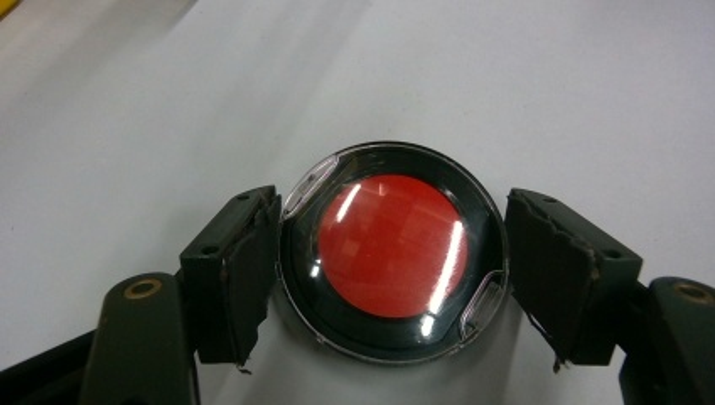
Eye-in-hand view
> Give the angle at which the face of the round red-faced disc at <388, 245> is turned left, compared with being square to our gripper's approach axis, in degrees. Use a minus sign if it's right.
-1
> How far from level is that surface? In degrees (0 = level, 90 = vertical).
3 deg
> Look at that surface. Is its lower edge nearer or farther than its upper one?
nearer
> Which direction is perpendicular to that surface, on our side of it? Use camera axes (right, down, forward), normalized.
[0.01, -0.36, -0.93]
